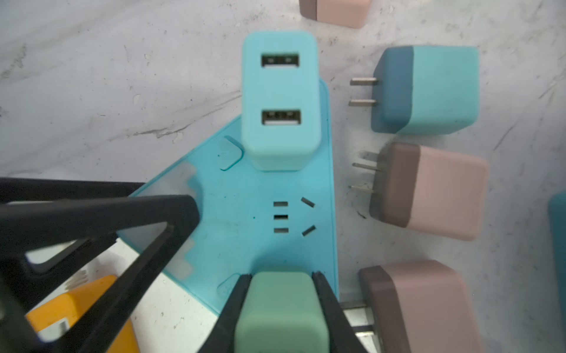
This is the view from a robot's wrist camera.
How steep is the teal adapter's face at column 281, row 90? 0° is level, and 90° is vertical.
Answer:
10 degrees
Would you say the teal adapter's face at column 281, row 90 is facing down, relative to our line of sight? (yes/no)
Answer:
No
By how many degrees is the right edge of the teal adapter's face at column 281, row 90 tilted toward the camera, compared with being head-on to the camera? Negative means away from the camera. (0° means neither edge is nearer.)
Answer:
1
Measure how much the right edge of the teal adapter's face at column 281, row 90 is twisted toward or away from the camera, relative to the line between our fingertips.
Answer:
2 degrees toward the camera
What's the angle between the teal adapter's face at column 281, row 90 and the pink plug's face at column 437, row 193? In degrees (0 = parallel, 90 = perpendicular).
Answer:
7 degrees
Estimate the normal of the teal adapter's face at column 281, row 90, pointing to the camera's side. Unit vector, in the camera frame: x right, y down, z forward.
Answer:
(-0.01, -0.09, -1.00)
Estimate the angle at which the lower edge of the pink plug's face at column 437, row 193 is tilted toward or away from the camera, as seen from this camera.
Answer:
0 degrees
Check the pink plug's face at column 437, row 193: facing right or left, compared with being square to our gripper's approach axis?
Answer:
Left
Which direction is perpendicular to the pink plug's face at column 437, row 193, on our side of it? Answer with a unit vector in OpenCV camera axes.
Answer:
(-0.13, -0.06, -0.99)
